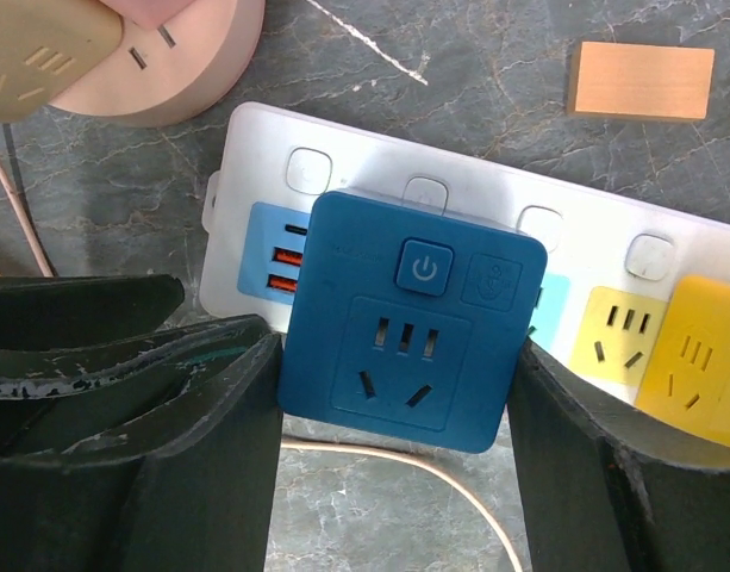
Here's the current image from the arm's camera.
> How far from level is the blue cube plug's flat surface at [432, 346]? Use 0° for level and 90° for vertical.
0 deg
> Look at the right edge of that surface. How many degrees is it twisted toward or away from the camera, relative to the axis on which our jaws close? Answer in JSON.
{"direction": "none", "degrees": 0}
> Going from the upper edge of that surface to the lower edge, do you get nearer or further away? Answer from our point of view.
further away
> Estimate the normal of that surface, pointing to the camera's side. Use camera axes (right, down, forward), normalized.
(-0.07, 0.18, -0.98)
